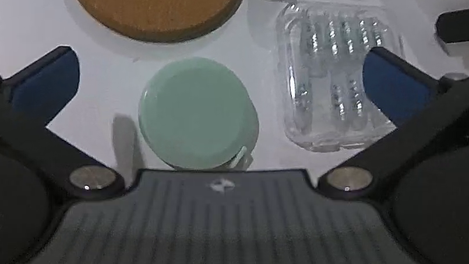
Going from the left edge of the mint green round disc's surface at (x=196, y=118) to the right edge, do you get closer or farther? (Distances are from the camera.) Farther
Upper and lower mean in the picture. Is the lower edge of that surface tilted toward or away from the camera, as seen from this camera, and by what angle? 5° toward
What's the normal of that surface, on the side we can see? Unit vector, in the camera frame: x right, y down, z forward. (0.33, -0.06, -0.94)
